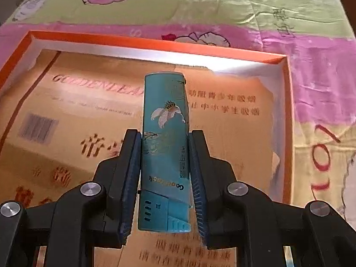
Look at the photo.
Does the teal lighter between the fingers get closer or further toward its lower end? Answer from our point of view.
closer
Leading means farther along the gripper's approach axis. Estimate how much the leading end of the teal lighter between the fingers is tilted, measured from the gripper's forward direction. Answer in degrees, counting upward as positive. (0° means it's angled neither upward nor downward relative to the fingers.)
39
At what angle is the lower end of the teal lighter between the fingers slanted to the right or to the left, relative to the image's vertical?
1 deg right
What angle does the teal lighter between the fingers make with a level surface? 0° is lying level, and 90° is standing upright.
6 deg
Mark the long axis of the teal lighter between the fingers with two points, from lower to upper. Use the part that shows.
(165,232) and (163,72)
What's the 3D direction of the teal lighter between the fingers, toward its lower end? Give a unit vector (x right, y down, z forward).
[0.04, 0.93, -0.37]
